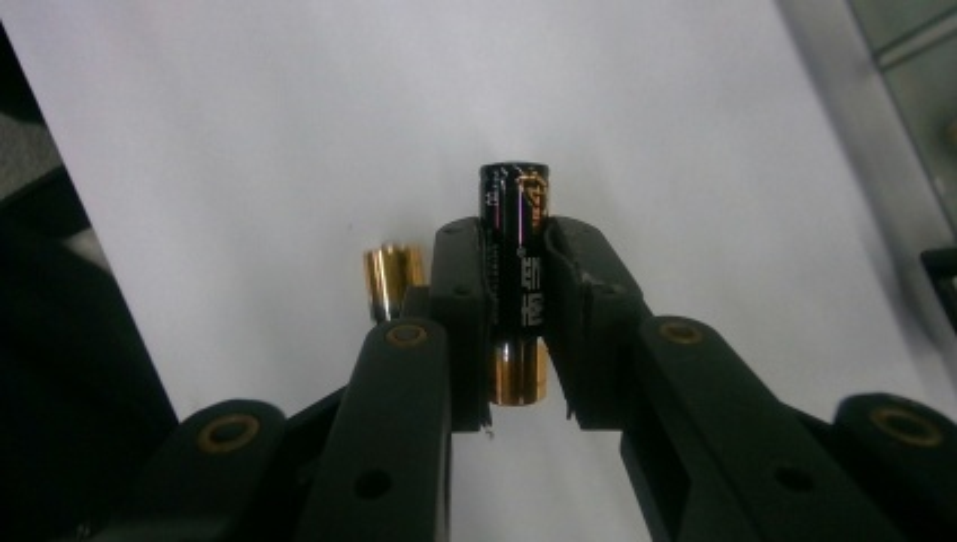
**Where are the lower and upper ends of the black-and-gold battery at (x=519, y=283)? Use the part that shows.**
(x=519, y=405) and (x=518, y=163)

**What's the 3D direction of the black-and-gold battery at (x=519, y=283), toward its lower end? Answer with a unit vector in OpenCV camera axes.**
x=0.01, y=0.99, z=0.11

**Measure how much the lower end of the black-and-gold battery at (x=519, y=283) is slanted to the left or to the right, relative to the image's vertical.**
0 degrees

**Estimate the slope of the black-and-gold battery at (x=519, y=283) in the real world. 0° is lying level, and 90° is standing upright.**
2 degrees

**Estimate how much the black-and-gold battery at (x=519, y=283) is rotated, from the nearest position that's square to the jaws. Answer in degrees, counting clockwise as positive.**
-1

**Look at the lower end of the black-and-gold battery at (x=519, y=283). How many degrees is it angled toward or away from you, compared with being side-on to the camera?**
8 degrees away from me

